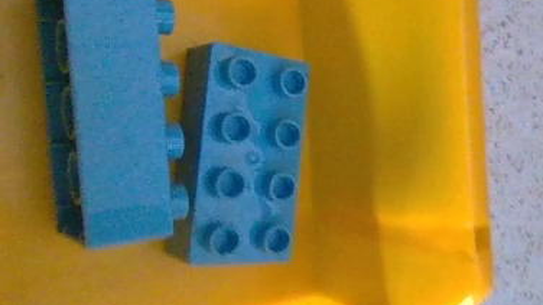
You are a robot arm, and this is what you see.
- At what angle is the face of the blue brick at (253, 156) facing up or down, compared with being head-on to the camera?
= Down by 2 degrees.
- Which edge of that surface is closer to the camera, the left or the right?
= Left.
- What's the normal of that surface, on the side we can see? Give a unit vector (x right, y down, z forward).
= x=0.41, y=0.03, z=-0.91
